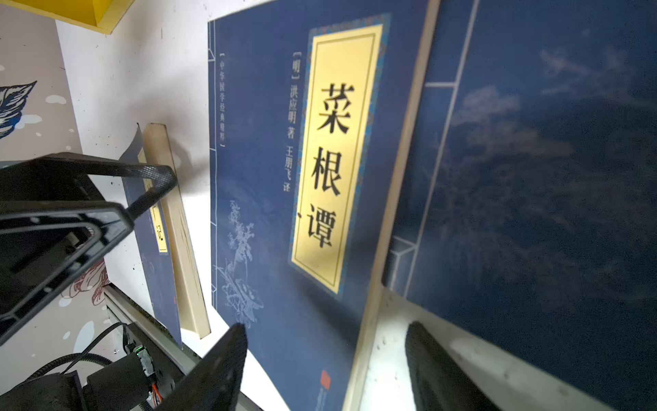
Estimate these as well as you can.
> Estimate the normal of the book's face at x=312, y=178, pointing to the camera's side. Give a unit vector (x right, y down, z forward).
x=-0.63, y=0.13, z=-0.76
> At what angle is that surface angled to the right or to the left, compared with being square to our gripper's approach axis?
41 deg left
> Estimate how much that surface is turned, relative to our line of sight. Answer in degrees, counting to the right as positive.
-43
